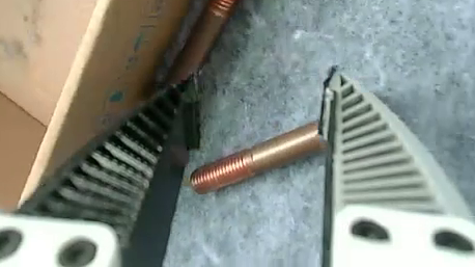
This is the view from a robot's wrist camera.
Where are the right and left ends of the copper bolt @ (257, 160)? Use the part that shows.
(322, 134) and (191, 186)

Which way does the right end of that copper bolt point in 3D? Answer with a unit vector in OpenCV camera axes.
x=0.83, y=-0.35, z=-0.43

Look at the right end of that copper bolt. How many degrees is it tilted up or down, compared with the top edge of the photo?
22° up

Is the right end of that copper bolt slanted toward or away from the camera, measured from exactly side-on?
toward

